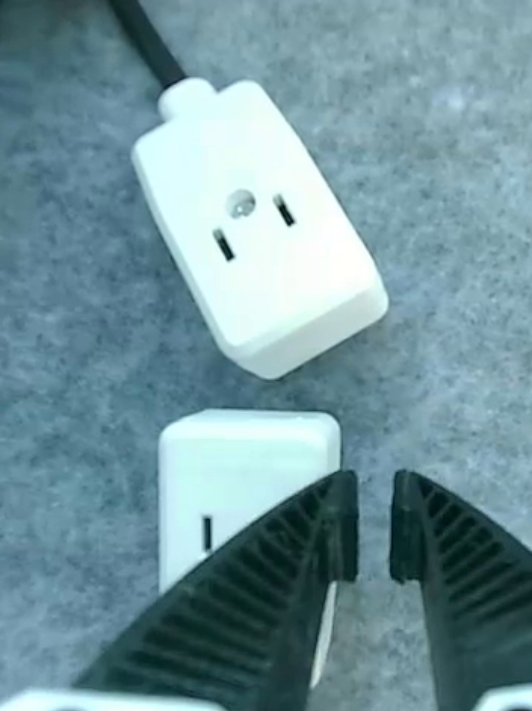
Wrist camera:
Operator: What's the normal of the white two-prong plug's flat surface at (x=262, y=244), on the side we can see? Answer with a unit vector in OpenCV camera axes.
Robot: x=-0.27, y=-0.18, z=-0.95
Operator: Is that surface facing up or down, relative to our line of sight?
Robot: Up.
